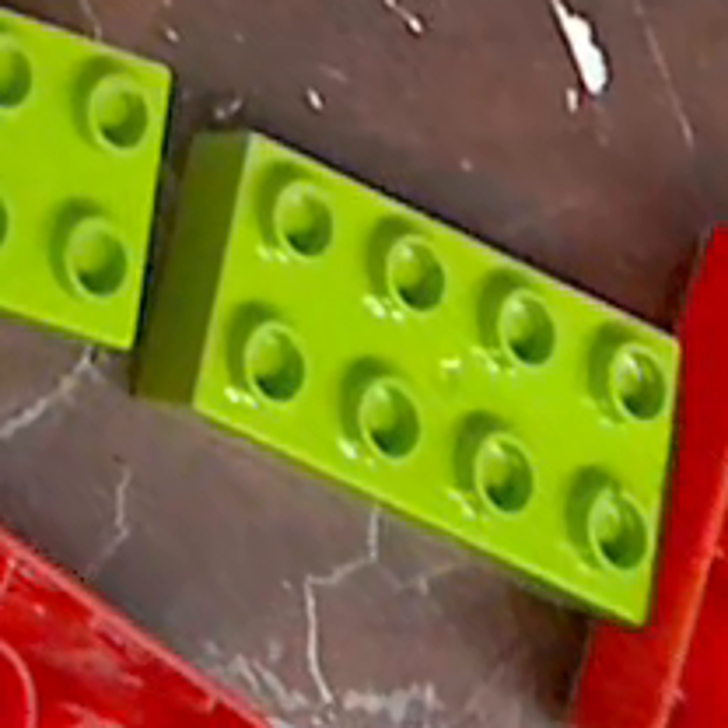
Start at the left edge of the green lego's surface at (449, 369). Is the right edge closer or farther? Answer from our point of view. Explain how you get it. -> Normal (right, down, forward): (0.46, 0.03, -0.89)
Result: farther
